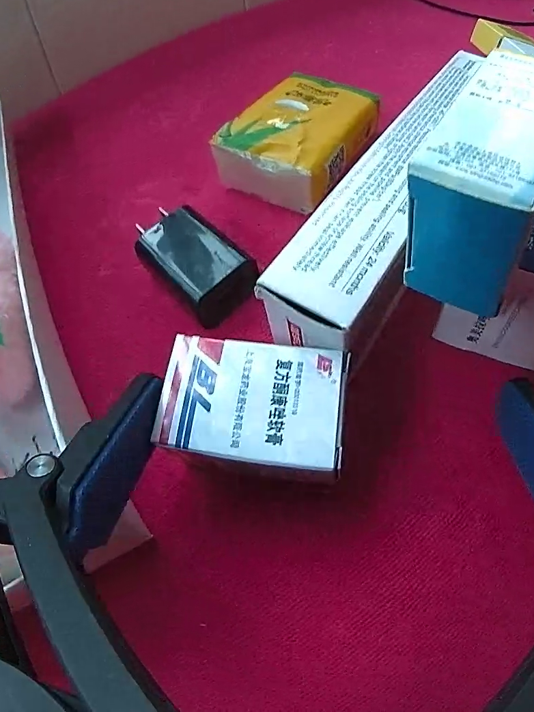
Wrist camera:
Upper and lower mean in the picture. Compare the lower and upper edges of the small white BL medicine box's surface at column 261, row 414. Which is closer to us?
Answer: lower
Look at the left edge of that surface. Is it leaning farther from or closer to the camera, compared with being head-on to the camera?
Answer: farther
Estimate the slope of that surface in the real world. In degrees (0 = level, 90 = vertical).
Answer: 1°
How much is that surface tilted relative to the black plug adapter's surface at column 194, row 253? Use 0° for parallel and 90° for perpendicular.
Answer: 1°
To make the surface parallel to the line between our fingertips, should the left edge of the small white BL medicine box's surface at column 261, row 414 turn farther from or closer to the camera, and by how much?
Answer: turn it closer to the camera by 2°
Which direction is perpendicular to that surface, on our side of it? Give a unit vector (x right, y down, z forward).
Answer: (-0.15, -0.40, -0.90)
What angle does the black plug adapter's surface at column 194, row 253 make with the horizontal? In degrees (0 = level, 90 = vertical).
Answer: 2°
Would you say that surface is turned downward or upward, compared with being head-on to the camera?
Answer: up
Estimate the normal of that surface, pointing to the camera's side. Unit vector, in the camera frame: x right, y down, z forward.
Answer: (-0.13, -0.40, -0.91)
